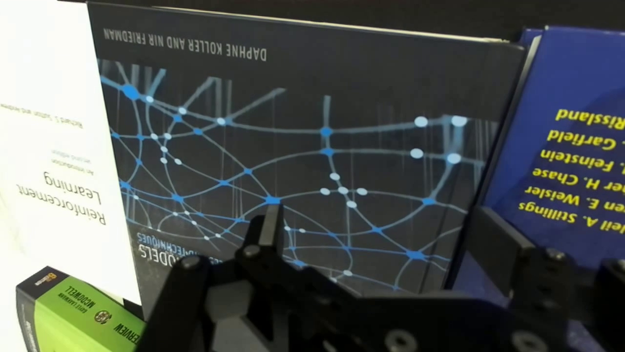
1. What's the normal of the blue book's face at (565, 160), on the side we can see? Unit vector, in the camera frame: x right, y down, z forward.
[-0.30, 0.32, -0.90]
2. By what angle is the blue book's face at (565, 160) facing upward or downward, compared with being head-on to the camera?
downward by 17°
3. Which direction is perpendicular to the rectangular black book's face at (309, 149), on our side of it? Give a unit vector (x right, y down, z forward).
[-0.33, 0.37, -0.87]
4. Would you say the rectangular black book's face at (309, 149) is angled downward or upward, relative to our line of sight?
downward
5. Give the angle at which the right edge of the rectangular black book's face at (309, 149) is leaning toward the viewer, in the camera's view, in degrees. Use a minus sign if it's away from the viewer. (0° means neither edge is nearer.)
21
